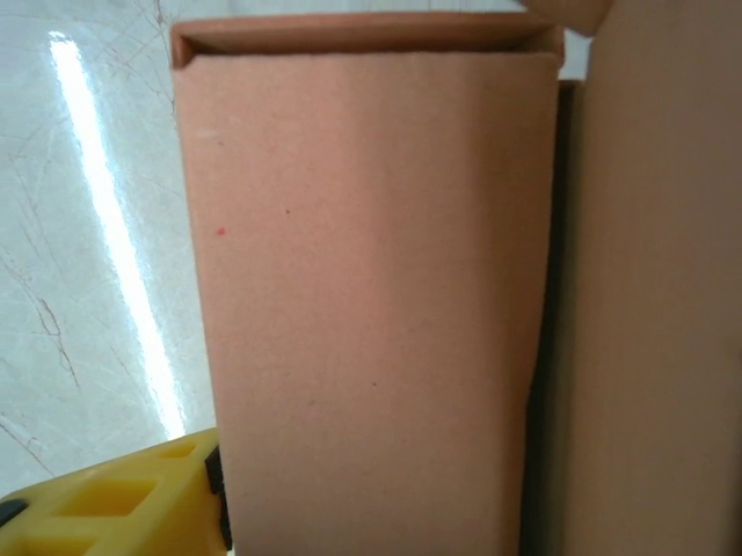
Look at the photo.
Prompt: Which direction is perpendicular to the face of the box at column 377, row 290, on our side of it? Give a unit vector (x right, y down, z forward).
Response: [-0.04, 0.28, -0.96]

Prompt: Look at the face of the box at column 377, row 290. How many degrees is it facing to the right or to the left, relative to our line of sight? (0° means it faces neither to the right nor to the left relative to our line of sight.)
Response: 2° to the left

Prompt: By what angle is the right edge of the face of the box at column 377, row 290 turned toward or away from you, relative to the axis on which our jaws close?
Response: 3° toward me

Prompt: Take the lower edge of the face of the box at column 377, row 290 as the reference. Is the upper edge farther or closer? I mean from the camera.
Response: closer

